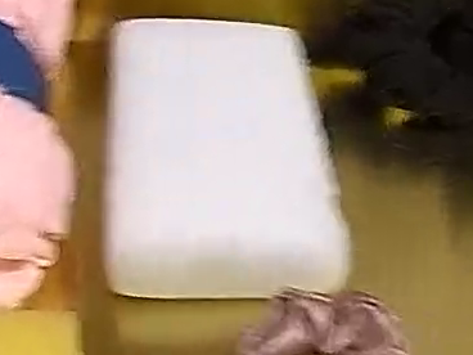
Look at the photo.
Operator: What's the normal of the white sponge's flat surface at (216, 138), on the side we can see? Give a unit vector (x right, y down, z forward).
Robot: x=0.13, y=-0.69, z=-0.71
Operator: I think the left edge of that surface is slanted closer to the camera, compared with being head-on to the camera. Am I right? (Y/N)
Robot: Y
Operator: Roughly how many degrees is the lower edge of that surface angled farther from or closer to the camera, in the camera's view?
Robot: closer by 47°
